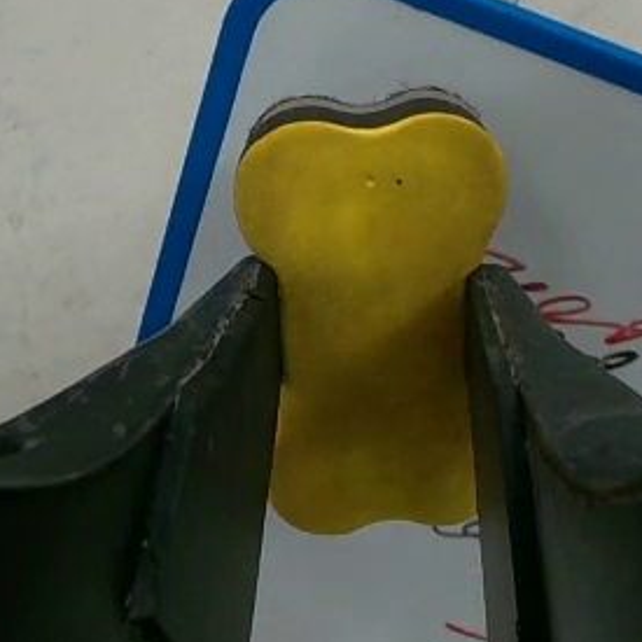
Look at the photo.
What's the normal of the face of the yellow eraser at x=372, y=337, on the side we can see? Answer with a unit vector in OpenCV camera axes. x=0.00, y=0.41, z=-0.91
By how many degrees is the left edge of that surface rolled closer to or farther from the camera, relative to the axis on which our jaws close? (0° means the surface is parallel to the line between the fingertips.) 6° closer
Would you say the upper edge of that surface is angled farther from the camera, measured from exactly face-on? no
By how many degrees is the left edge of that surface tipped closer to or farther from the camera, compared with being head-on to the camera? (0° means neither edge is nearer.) 3° closer
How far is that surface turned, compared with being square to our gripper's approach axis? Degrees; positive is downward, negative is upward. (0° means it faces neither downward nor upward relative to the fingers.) -35
